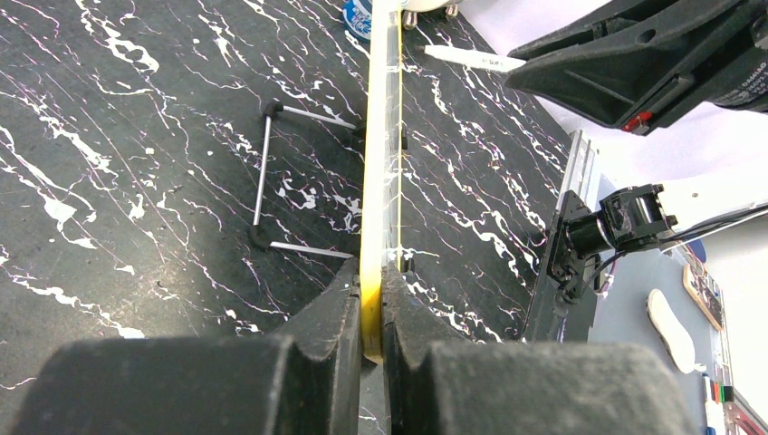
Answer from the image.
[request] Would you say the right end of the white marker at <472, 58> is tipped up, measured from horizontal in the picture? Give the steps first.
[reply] Ends: right <523, 68>; left <423, 50>
Result: No
